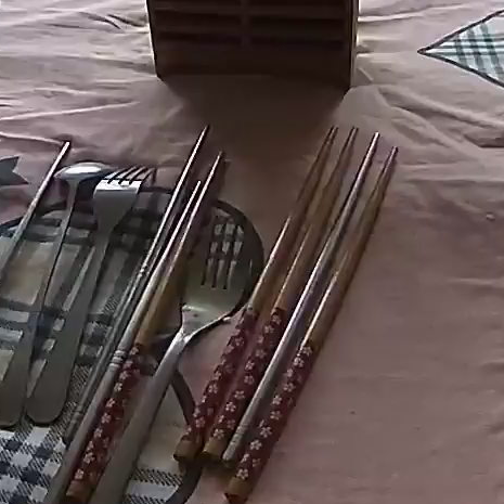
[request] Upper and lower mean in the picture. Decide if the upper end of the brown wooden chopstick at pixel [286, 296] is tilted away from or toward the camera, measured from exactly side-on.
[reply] Away from the camera.
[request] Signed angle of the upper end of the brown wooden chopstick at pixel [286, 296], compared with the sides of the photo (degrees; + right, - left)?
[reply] 24
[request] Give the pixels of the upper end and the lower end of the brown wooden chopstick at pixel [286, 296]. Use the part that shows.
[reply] [357, 129] and [209, 459]
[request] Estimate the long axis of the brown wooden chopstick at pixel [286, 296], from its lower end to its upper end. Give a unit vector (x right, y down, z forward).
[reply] [0.34, -0.66, 0.67]
